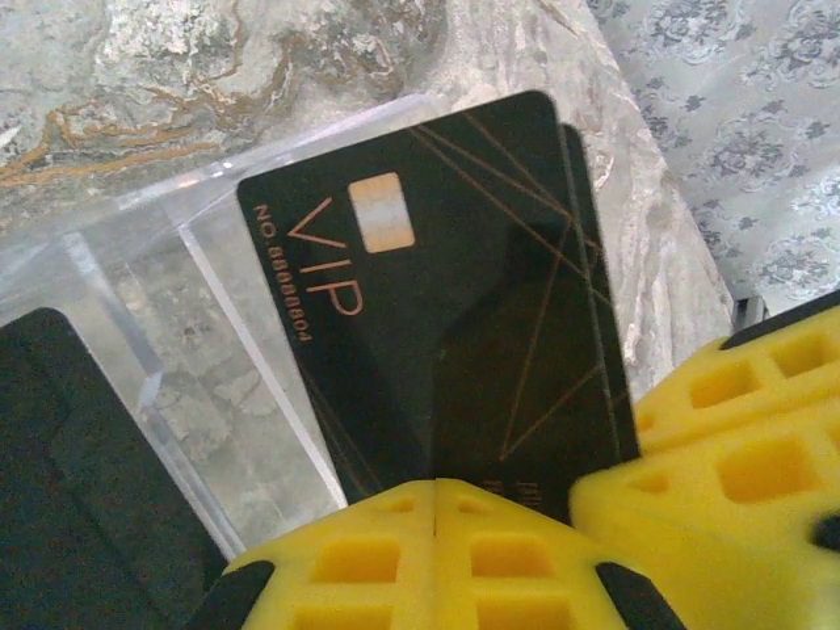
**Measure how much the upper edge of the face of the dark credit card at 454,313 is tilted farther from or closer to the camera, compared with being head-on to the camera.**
20° closer.

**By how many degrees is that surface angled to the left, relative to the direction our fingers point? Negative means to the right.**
19

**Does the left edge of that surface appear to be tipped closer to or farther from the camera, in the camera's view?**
Farther.

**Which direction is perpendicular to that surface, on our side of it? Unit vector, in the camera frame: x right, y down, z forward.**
(-0.34, 0.33, -0.88)

